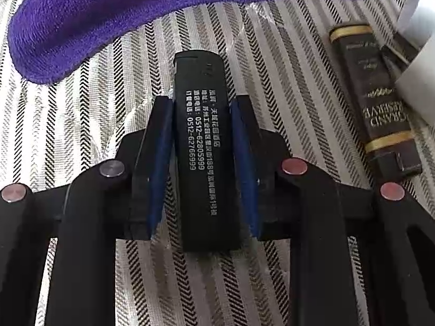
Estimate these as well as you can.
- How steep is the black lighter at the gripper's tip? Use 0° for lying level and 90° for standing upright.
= 6 deg
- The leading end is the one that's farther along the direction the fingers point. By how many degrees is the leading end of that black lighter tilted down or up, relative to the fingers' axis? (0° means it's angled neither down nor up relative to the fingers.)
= 42 deg up
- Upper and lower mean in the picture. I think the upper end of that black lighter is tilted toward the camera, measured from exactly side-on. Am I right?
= no
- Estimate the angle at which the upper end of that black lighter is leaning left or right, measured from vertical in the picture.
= 3 deg left
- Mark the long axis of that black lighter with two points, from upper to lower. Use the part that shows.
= (198, 49) and (210, 253)
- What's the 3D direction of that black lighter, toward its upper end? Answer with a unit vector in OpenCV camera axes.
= x=-0.07, y=-0.99, z=0.14
